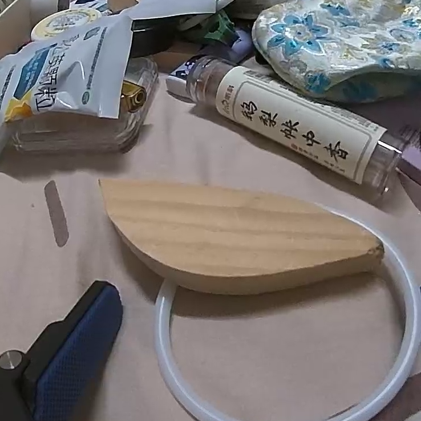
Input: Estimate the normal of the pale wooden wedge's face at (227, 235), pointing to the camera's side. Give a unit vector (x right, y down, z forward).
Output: x=-0.09, y=-0.53, z=-0.84
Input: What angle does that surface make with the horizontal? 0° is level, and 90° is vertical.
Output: 7 deg
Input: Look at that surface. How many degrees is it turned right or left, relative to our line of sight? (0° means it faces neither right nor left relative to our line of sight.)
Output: 3 deg left
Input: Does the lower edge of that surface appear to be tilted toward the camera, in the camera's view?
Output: yes
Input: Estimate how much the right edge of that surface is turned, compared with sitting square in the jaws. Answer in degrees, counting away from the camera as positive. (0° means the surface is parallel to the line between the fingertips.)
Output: 1
